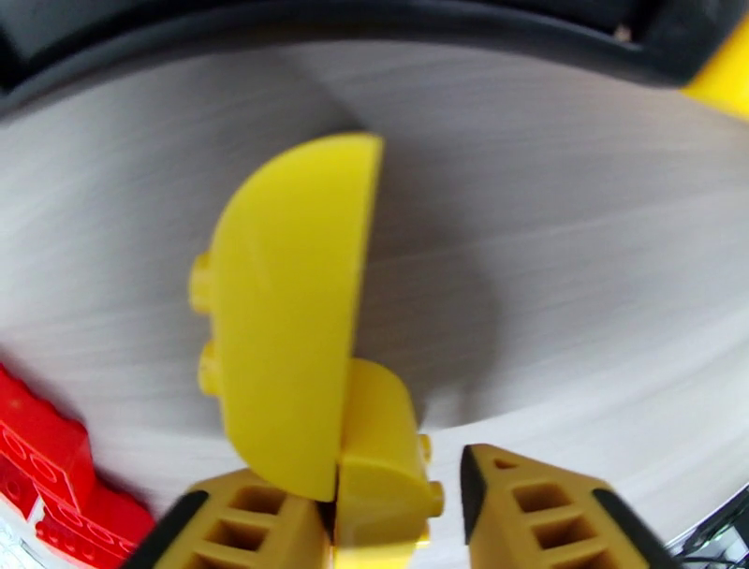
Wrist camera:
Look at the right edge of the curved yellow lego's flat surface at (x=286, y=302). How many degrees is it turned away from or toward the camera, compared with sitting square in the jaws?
0 degrees
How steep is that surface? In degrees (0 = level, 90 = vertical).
5 degrees
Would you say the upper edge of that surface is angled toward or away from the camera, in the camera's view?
toward the camera
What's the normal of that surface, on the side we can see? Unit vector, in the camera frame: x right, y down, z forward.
[-0.02, 0.39, -0.92]
